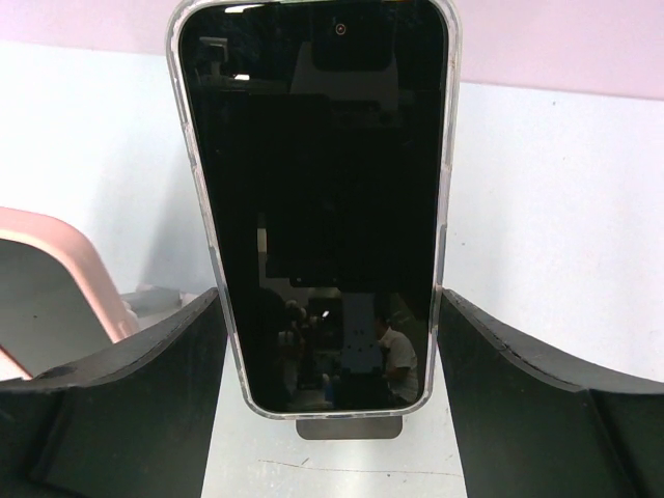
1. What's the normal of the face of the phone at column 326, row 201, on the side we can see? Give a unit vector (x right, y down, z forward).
(0.01, 0.48, -0.88)
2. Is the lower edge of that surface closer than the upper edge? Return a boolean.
false
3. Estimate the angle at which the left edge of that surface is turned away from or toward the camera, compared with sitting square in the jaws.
toward the camera by 1°
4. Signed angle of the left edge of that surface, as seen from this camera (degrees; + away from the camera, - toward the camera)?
0
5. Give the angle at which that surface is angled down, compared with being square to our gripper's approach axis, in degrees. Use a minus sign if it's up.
-22
